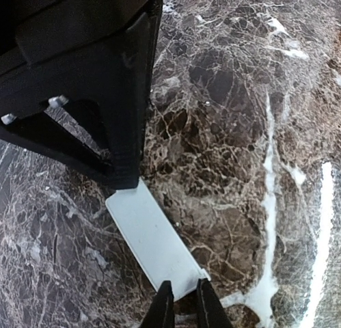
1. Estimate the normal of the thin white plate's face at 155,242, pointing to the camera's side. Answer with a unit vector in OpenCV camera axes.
(-0.28, -0.30, -0.91)
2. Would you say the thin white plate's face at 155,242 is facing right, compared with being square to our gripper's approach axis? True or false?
false
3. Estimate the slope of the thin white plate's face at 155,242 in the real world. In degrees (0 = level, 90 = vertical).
0°
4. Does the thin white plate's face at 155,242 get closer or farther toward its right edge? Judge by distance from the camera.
closer
